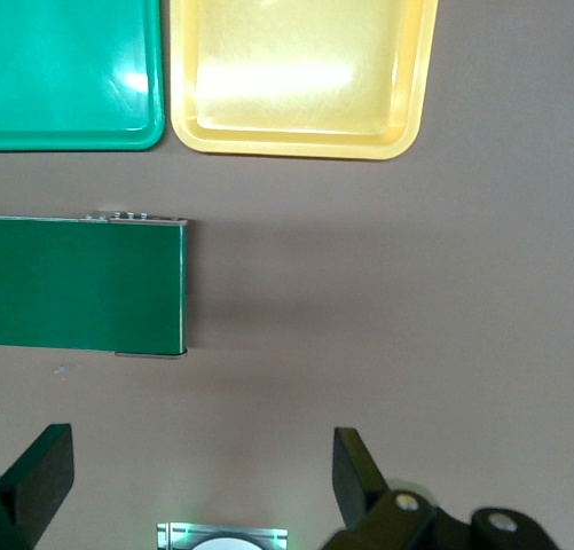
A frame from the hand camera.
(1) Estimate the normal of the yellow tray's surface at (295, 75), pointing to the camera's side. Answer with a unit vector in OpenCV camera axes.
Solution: x=0.05, y=0.29, z=-0.96
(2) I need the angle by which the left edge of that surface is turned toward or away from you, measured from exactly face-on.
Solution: Toward by 4°.
